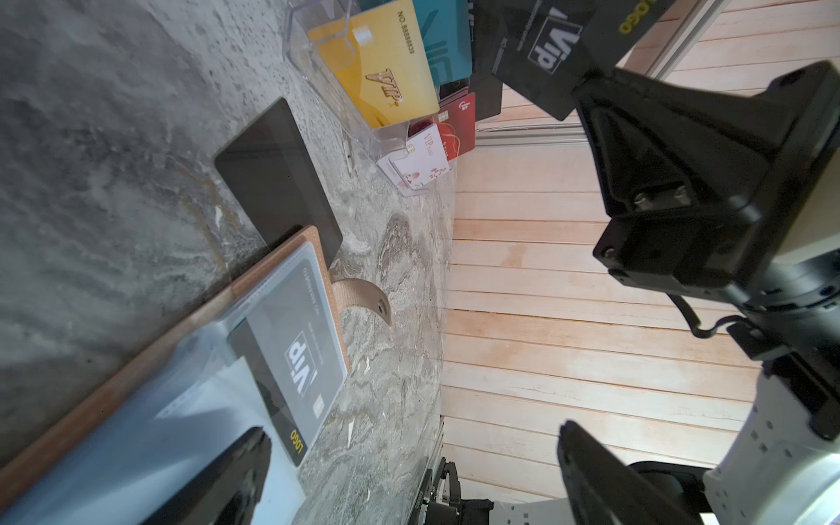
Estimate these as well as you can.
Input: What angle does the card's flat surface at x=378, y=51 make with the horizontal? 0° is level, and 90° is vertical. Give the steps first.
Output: Normal (right, down, forward): x=0.09, y=0.93, z=-0.35
Up: x=0.97, y=0.06, z=-0.23
Result: 77 degrees
